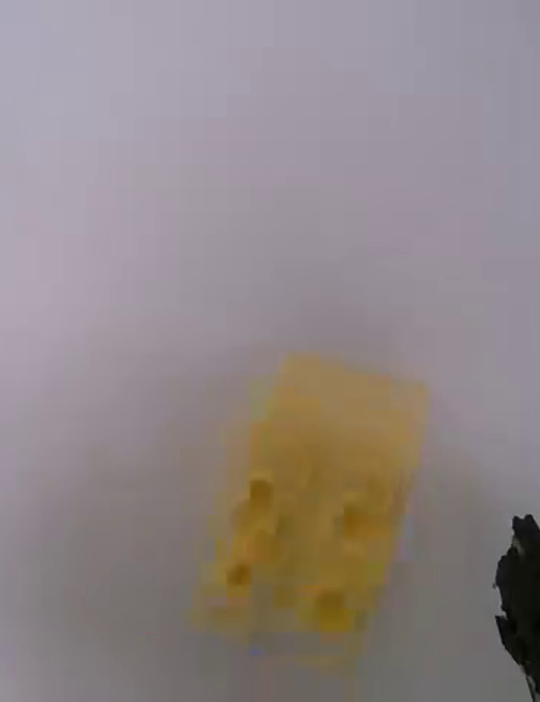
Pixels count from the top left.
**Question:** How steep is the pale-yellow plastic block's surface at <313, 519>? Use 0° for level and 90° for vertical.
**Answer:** 0°

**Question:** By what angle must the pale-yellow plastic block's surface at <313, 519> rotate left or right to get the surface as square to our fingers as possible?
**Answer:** Turn it right by 12°

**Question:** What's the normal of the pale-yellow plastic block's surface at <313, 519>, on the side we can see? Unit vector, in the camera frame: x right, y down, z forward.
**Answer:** x=-0.09, y=-0.04, z=-1.00

